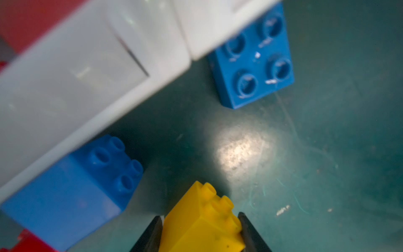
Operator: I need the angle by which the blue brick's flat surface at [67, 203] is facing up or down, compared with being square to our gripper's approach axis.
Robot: Up by 8 deg.
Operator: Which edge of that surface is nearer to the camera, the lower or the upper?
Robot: Upper.
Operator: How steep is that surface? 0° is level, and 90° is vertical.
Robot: 3 deg.
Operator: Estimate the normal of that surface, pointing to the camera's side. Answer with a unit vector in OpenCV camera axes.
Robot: (0.14, 0.27, -0.95)
